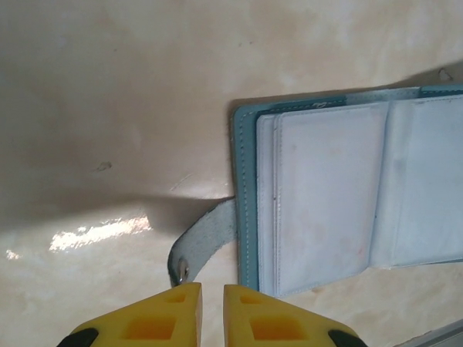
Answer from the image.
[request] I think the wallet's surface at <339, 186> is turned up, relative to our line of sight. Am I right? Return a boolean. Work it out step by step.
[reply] Normal (right, down, forward): (0.36, 0.26, -0.90)
Result: false
